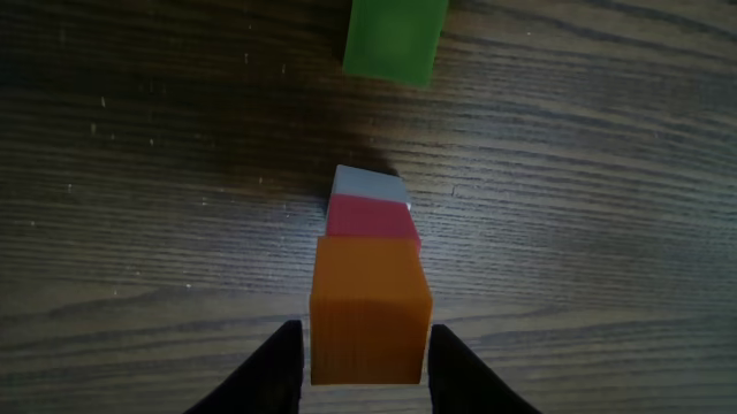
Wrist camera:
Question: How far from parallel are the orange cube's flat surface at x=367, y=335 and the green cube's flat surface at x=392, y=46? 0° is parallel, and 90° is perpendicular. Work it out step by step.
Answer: Normal (right, down, forward): (0.03, 0.28, -0.96)
Other normal: (0.08, 0.39, -0.92)
Result: 7°

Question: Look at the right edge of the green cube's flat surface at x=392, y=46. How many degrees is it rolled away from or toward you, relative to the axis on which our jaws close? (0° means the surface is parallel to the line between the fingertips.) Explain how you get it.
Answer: Normal (right, down, forward): (0.08, 0.39, -0.92)
Line between the fingertips: (1.00, 0.01, -0.04)
Result: away by 7°

